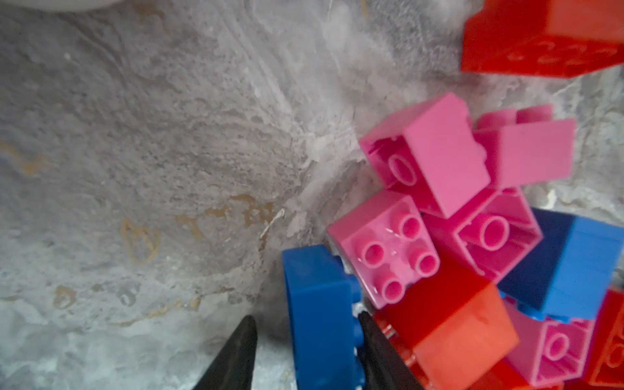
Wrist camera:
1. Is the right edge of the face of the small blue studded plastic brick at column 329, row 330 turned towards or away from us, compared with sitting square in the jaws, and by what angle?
Away by 11 degrees.
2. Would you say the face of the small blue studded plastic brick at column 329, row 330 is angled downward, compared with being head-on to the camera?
Yes.
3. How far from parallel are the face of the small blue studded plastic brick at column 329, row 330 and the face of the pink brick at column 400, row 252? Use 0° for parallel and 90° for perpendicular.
3 degrees.
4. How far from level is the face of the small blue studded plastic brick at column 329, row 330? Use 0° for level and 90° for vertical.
2 degrees.
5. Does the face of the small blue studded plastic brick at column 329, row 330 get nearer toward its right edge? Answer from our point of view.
No.
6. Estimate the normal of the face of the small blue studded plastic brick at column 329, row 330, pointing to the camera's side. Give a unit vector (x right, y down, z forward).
x=0.24, y=0.13, z=-0.96
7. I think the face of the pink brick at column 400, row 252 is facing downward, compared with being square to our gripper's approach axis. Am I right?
No.
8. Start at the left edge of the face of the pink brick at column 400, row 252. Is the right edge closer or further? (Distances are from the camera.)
Further.
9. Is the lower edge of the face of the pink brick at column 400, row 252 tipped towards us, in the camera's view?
No.
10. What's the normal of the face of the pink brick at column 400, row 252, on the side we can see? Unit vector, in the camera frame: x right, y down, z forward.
x=0.19, y=0.15, z=-0.97
